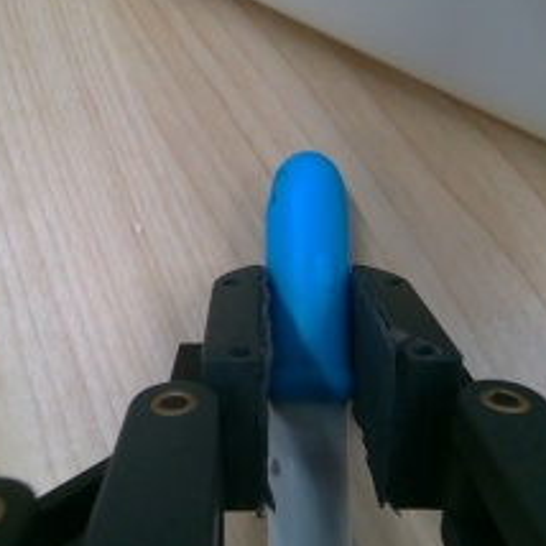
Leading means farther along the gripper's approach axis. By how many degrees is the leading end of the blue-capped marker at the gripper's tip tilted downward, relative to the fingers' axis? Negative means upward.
-59

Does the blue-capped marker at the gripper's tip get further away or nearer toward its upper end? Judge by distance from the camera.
Further away.

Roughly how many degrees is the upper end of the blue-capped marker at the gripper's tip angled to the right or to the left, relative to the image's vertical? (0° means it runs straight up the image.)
1° left.

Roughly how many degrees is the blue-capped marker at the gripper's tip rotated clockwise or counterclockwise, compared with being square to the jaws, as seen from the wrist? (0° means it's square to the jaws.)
0°.

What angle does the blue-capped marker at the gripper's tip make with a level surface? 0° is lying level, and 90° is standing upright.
1°.

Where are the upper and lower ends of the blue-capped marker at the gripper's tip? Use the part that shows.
(x=305, y=151) and (x=310, y=399)

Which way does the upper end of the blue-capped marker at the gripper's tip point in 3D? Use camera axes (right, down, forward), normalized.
x=-0.01, y=-0.98, z=0.22

